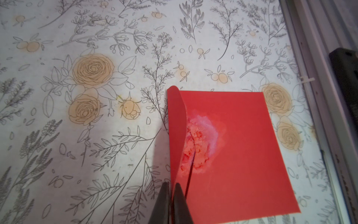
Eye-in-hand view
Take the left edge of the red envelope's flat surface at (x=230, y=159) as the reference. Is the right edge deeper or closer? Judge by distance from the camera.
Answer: Deeper
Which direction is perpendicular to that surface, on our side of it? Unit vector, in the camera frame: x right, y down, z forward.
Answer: (0.21, -0.34, -0.92)
